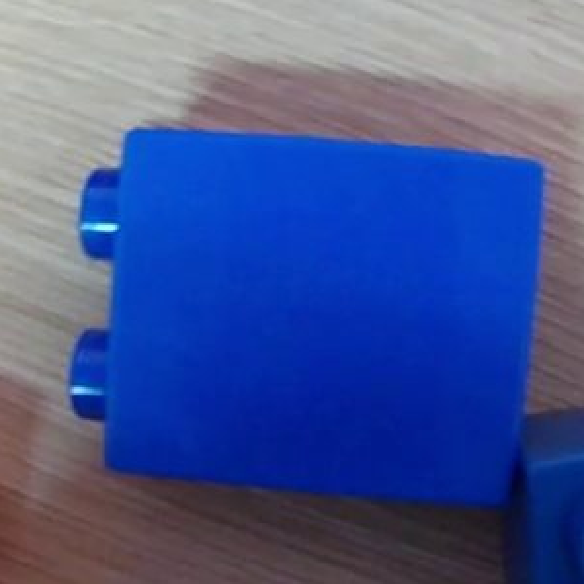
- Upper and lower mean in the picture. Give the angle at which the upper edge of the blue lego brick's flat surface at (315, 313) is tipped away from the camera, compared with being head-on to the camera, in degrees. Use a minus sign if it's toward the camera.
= -4
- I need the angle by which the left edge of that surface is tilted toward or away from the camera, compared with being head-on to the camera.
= away from the camera by 1°
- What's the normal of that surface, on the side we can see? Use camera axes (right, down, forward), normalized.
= x=-0.05, y=0.04, z=-1.00
